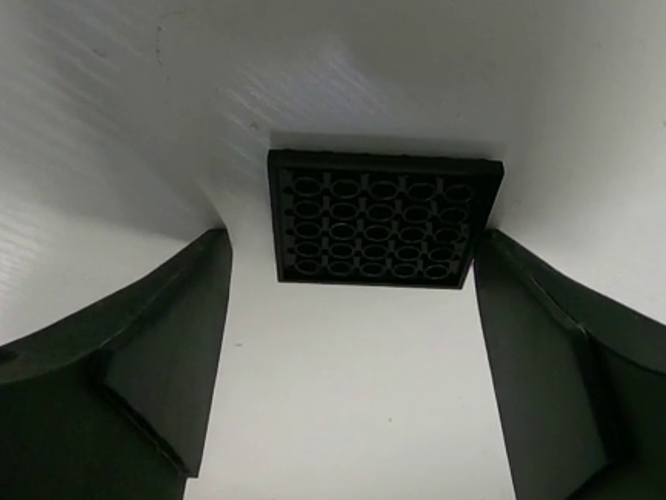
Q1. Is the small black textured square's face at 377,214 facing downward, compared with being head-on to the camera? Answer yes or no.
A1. yes

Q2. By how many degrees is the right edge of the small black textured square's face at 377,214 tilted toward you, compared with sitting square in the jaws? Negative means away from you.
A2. 1

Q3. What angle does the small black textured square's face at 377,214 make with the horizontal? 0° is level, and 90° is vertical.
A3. 0°

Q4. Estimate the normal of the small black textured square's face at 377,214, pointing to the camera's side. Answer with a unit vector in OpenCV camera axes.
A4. [-0.04, 0.85, -0.53]

